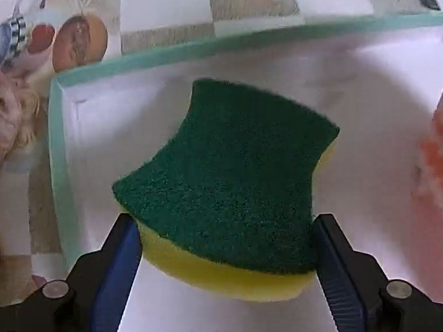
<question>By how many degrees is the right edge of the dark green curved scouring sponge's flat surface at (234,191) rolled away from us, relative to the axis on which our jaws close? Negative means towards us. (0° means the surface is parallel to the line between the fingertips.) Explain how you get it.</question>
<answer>Normal (right, down, forward): x=0.15, y=-0.68, z=-0.71
Line between the fingertips: x=1.00, y=0.01, z=0.01
Result: 8</answer>
